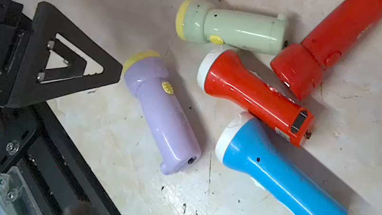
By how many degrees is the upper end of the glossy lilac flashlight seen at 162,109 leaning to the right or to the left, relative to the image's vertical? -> left by 25°
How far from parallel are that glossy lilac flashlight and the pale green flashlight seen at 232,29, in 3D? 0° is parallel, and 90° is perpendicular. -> 42°
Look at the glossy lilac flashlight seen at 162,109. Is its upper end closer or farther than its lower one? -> farther
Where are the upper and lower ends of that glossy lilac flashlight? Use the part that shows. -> 136,54 and 188,165
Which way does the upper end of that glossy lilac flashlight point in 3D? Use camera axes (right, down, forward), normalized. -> x=-0.45, y=-0.82, z=0.36
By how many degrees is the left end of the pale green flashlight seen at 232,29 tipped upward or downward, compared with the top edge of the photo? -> up by 11°
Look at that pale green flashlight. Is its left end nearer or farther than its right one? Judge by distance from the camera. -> farther
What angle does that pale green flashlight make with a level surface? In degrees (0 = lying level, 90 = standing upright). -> 5°
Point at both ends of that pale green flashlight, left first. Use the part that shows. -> 176,18 and 288,39
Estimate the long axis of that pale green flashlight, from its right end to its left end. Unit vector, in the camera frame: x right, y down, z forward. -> x=-0.88, y=-0.24, z=0.41
